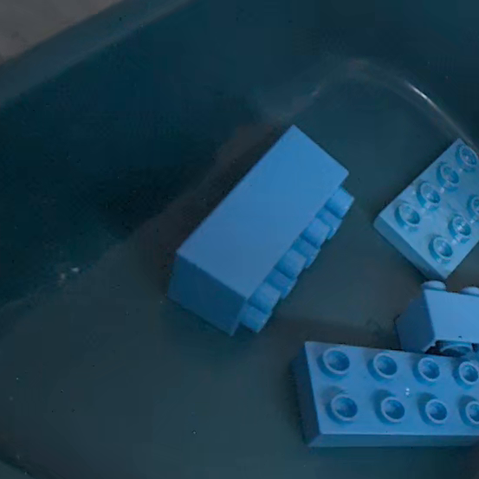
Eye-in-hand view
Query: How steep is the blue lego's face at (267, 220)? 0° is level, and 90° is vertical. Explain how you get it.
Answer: Normal (right, down, forward): [0.18, -0.45, -0.87]
Up: [0.21, -0.44, -0.87]
Result: 2°
